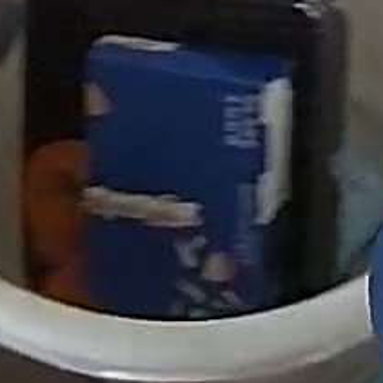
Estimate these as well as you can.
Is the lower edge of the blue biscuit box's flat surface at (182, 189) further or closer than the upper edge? further
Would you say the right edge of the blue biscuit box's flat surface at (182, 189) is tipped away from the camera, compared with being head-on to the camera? nope
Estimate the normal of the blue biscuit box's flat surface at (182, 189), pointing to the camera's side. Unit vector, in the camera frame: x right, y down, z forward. [-0.38, 0.39, -0.84]
